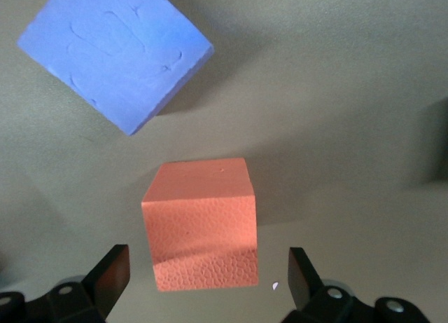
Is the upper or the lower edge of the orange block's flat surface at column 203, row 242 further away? Lower.
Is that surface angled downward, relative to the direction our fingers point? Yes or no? Yes.
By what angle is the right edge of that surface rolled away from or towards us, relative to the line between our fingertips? 1 degree away.
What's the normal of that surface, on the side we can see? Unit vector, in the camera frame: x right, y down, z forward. [0.02, 0.31, -0.95]
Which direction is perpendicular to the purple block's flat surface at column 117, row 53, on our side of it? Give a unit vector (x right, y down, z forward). [0.02, 0.31, -0.95]
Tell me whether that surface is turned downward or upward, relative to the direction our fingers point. Down.
